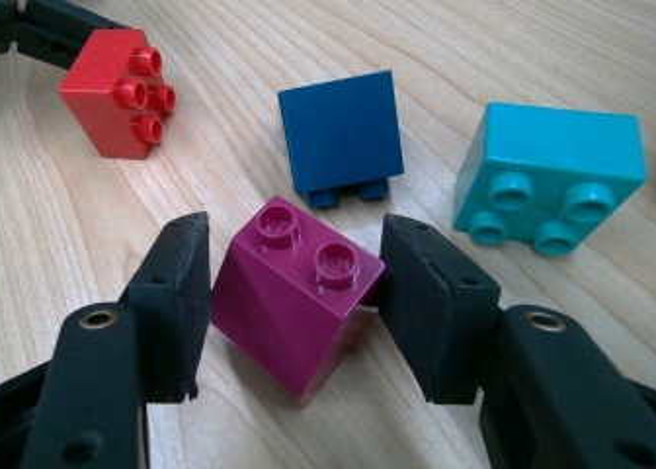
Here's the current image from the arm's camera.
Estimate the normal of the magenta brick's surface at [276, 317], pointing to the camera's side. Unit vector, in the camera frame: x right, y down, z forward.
(-0.45, 0.30, -0.84)
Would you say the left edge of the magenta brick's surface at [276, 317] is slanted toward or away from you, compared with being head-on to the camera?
away
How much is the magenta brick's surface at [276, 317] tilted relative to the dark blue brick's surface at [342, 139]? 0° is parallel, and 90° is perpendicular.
35°
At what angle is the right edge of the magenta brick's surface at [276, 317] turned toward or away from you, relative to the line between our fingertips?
36° toward
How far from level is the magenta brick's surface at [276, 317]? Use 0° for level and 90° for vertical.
55°
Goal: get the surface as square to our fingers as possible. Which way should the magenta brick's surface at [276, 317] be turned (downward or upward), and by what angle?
turn it 4° up
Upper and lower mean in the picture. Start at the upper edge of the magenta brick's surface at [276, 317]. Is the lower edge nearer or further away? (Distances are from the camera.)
further away
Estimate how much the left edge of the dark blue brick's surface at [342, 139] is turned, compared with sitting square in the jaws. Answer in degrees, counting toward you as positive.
-2
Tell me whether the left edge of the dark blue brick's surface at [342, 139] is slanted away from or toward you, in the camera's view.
toward
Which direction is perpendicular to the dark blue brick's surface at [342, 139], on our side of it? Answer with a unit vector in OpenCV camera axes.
(0.12, 0.22, -0.97)
